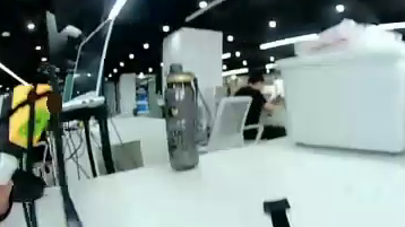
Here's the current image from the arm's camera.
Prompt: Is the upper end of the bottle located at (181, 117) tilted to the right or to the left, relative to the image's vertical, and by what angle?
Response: To the left by 2 degrees

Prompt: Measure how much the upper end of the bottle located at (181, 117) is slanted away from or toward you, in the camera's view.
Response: Away from me by 2 degrees

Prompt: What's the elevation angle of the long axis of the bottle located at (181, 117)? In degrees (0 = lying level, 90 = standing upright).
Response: 86 degrees

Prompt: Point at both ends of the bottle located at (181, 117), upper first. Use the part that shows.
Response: (181, 64) and (184, 170)

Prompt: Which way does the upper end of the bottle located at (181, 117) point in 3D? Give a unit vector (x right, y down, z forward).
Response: [-0.03, -1.00, 0.04]

